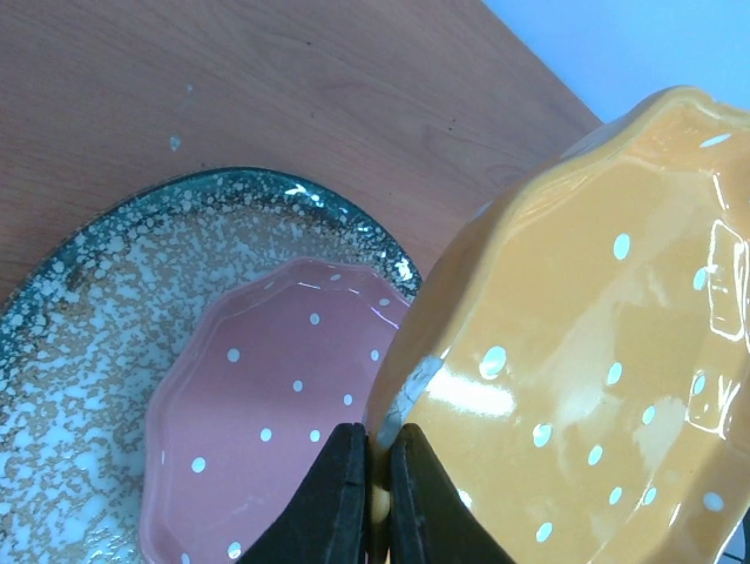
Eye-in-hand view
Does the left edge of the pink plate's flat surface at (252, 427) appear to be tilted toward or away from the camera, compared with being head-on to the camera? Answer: Toward.
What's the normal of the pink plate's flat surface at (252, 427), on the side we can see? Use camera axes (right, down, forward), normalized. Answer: (0.68, -0.11, -0.72)
